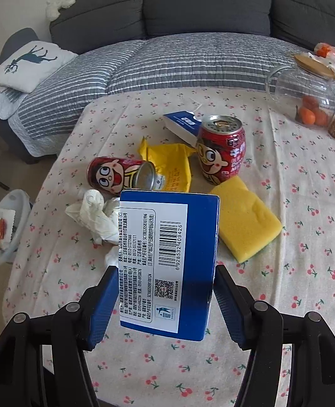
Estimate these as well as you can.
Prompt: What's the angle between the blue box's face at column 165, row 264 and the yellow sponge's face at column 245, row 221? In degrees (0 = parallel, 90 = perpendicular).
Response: 26°

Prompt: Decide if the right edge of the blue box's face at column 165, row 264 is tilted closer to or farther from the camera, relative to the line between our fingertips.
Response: closer

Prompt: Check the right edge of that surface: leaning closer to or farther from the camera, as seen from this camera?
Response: closer

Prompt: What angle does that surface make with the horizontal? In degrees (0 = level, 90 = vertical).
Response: 28°

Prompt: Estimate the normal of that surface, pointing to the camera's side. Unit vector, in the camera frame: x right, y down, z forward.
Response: (-0.23, -0.03, -0.97)

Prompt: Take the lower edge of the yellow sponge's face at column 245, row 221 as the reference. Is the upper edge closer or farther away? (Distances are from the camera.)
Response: farther away

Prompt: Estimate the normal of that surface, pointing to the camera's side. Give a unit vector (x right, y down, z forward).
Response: (-0.23, -0.47, -0.85)

